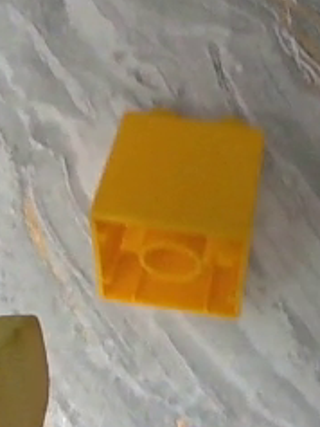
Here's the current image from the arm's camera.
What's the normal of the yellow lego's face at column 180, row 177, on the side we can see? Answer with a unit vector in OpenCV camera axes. (-0.03, -0.59, -0.81)
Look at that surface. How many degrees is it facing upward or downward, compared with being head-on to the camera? 39 degrees up
